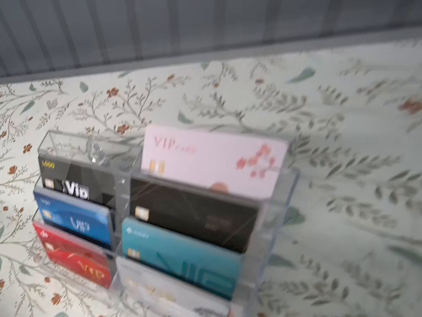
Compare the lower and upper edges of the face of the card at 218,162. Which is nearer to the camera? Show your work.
Normal (right, down, forward): (-0.26, 0.16, -0.95)
Result: the upper edge

